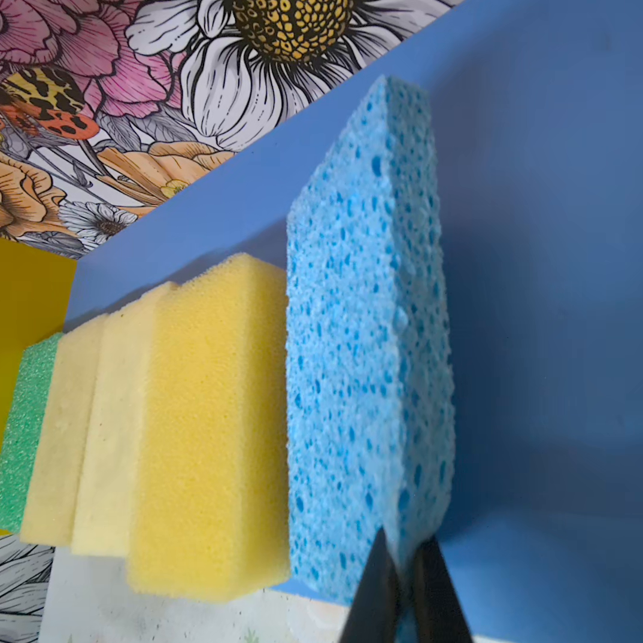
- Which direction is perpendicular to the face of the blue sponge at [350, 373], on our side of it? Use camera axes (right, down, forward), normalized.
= (-0.91, -0.05, -0.41)
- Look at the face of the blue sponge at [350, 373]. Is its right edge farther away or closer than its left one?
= Closer.
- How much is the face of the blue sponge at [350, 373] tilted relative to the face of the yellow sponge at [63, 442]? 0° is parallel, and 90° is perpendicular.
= 22 degrees.
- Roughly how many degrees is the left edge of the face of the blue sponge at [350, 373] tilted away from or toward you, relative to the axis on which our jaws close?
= 55 degrees away from me.
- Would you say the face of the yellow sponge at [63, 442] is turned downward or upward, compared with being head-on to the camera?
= Upward.
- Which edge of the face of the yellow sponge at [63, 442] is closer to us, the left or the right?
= The right edge.
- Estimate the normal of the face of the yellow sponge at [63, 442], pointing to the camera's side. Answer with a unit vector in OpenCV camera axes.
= (-0.70, -0.21, -0.68)
